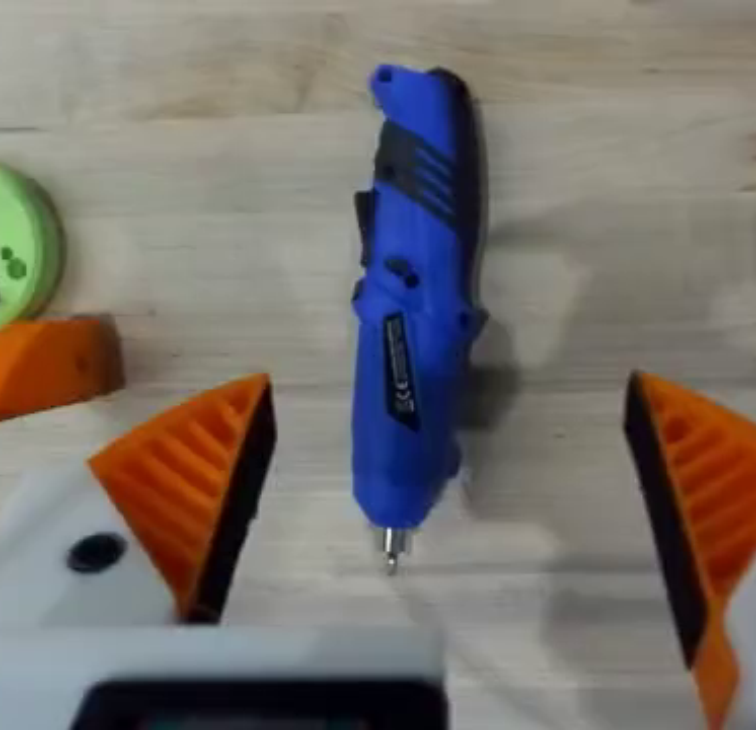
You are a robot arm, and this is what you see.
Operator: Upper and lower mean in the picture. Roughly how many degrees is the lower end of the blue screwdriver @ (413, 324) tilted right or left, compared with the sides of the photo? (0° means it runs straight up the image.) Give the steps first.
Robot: Ends: lower (387, 572); upper (440, 69)
Result: 6° left.
